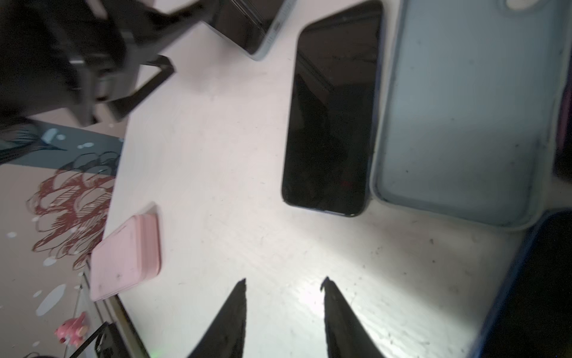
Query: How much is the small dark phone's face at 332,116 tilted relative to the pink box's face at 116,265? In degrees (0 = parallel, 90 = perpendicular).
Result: 1°.
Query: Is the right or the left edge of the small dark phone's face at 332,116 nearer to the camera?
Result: Right.
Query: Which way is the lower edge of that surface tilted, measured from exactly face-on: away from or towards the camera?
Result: Towards.
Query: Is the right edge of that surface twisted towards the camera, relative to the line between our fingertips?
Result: Yes.
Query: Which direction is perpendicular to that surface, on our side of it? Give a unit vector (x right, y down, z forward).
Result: (-0.55, -0.09, -0.83)
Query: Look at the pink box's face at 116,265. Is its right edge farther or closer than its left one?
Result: Closer.
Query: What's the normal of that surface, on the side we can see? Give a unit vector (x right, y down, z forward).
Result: (-0.54, -0.10, -0.83)
